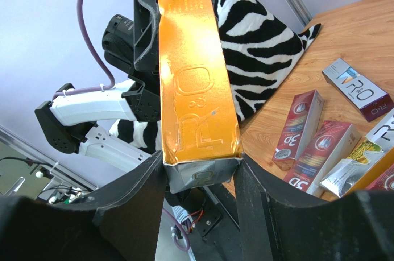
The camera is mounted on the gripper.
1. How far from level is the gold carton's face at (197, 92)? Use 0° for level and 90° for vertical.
50 degrees
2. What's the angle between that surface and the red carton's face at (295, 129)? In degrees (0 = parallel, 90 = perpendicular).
51 degrees
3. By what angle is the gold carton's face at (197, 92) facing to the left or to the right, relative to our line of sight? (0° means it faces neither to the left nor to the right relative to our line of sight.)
4 degrees left
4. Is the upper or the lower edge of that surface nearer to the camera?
Lower
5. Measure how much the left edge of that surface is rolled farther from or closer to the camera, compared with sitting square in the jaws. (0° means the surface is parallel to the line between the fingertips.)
2 degrees farther
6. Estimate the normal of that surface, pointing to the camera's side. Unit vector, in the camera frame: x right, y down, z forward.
[-0.05, -0.44, -0.90]
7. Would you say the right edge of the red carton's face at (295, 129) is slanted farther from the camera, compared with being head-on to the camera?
Nope
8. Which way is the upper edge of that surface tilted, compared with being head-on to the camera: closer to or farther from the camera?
Farther
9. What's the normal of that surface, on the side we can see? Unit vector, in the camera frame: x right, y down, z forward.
[-0.71, -0.61, -0.36]
